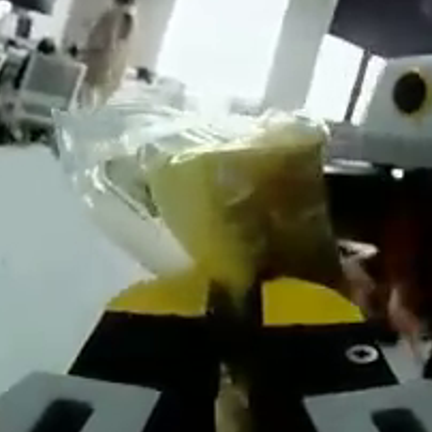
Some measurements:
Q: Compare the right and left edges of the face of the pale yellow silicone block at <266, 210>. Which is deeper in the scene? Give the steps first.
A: Normal (right, down, forward): (0.41, -0.03, -0.91)
Result: the right edge
